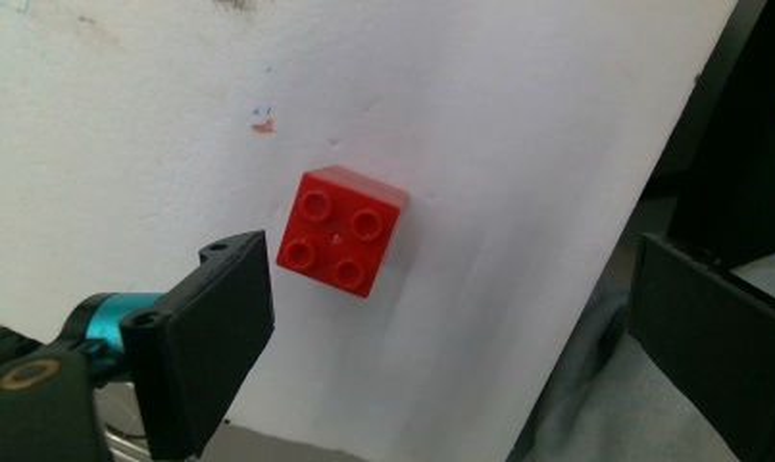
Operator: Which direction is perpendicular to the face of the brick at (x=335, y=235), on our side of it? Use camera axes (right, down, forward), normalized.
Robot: [-0.12, 0.14, -0.98]
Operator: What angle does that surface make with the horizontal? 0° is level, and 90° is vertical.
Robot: 2°
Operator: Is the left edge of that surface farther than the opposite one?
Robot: Yes
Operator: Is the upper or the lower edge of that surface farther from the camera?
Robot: Lower
